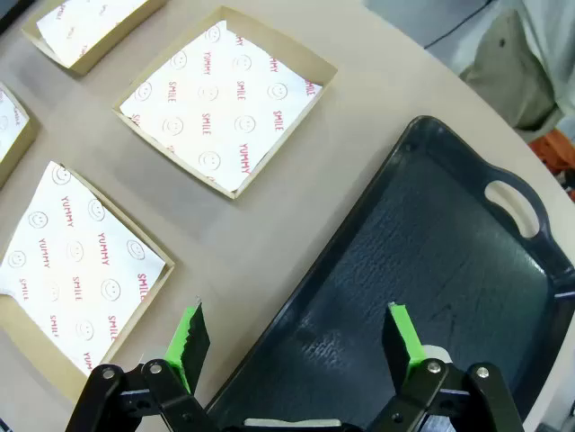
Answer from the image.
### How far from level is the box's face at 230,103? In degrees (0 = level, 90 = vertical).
1 degree

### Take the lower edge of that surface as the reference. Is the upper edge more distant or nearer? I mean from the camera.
more distant

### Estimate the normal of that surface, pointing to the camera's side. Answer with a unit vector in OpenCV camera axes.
[0.11, -0.20, -0.97]

